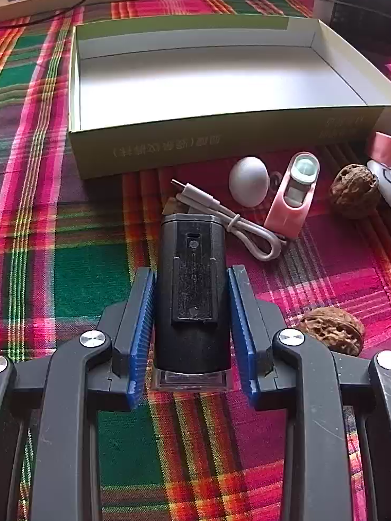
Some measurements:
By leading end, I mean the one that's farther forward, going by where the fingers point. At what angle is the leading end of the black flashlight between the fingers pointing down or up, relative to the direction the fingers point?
39° up.
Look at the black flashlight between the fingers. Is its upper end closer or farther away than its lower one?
Farther away.
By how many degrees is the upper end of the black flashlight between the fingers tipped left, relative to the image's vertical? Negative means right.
-2
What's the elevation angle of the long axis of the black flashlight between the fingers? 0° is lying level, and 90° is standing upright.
3°.
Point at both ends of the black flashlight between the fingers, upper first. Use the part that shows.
(196, 214) and (189, 392)
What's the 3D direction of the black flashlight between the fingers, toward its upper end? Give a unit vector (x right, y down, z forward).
[0.03, -0.91, 0.41]
